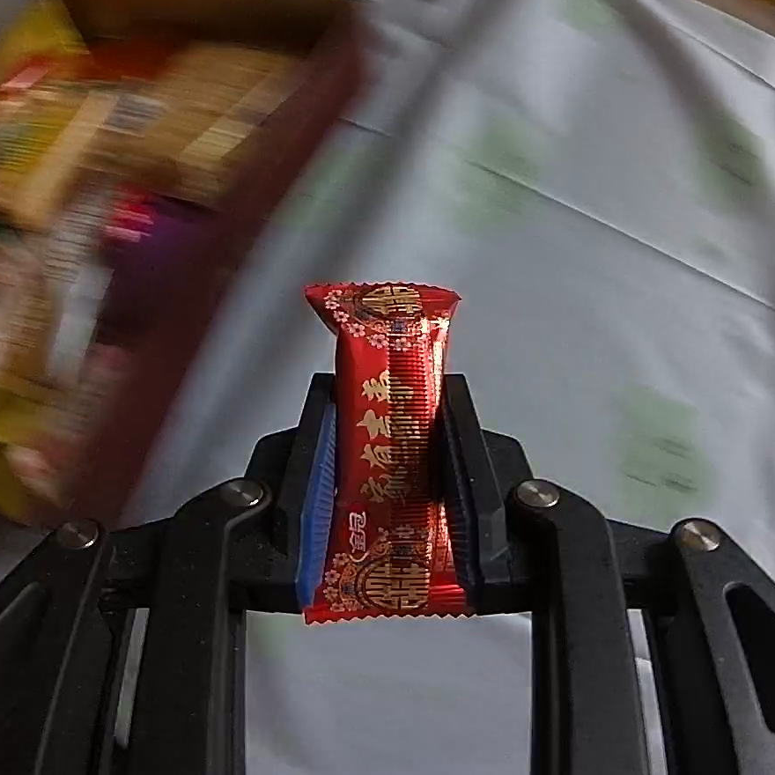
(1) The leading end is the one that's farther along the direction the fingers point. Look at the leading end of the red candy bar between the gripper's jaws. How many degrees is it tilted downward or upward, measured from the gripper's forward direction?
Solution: 55 degrees up
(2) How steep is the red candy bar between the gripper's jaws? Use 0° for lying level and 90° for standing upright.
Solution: 12 degrees
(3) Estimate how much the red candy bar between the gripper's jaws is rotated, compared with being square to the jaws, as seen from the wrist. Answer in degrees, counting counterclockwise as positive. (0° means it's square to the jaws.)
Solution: 0
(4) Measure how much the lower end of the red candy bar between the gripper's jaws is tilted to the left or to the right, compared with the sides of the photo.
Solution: 0 degrees
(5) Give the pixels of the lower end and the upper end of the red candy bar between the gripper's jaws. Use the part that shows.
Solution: (x=387, y=622) and (x=388, y=283)
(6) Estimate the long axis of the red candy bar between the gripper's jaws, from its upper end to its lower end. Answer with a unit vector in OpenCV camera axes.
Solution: (0.00, 1.00, -0.09)
